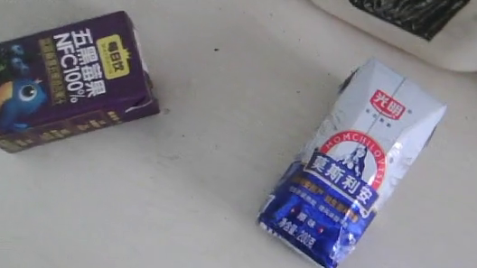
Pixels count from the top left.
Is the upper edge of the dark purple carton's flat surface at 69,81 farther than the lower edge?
Yes.
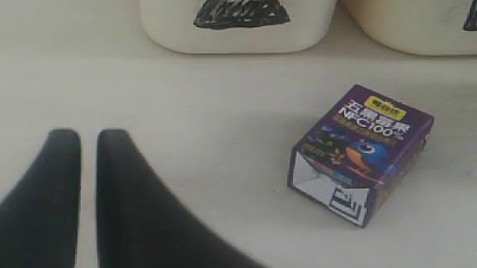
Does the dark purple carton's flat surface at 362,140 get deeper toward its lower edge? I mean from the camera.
No.
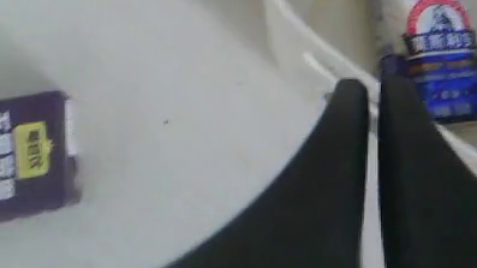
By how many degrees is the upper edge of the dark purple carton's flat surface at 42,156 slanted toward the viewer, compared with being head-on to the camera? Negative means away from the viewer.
-5
